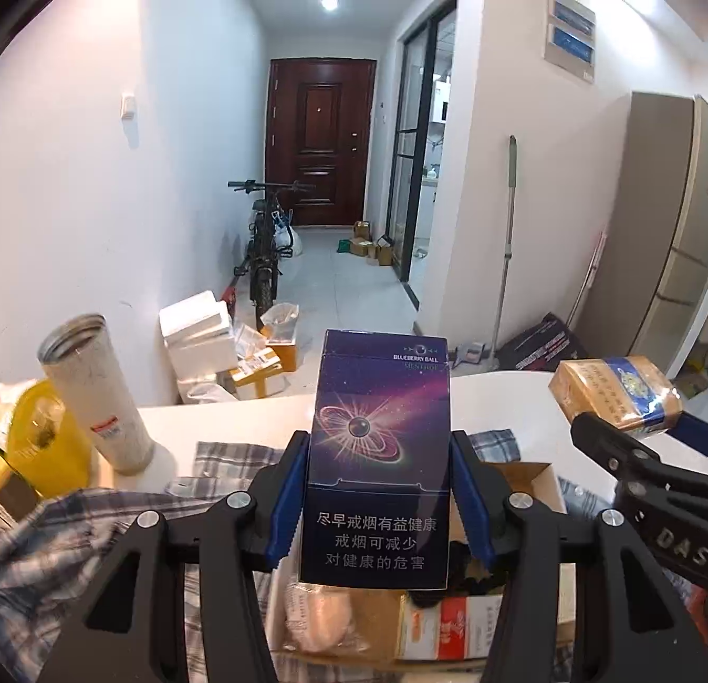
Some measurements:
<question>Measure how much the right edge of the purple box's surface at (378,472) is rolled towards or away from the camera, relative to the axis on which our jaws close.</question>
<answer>Away from the camera by 2°.</answer>
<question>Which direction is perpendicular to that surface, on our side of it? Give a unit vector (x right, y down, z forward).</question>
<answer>[-0.02, -0.50, -0.86]</answer>
